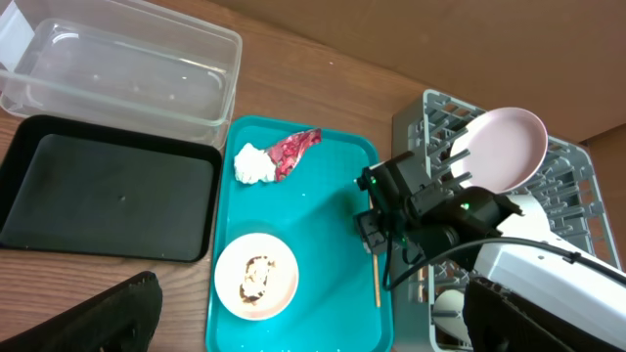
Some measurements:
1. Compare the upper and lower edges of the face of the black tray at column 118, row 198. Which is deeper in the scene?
The upper edge
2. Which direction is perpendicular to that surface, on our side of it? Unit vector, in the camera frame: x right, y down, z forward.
[0.34, -0.35, -0.87]
